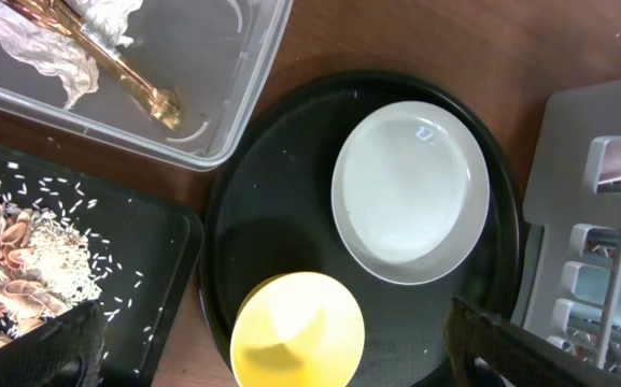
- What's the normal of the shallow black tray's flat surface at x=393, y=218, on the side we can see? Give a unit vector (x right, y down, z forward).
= (0.33, 0.02, -0.94)
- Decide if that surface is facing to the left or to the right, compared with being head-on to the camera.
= To the right.
